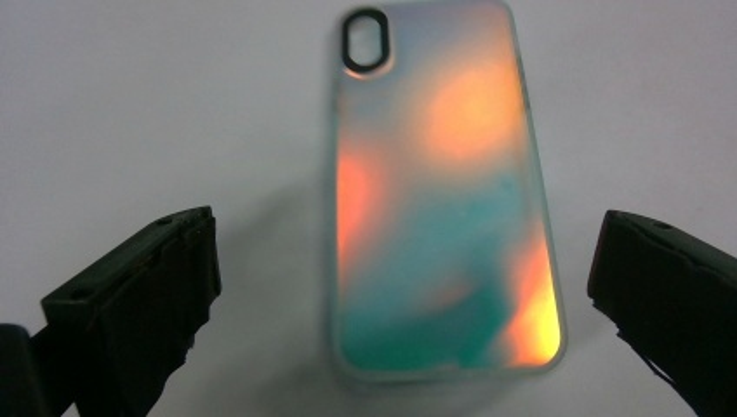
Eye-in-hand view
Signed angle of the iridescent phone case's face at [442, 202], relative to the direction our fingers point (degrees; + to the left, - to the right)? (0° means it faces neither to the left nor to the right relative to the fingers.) 5
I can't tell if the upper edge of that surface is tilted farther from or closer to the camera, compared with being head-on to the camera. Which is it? Farther from the camera
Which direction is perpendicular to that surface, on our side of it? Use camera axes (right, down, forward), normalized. [-0.07, -0.29, -0.95]
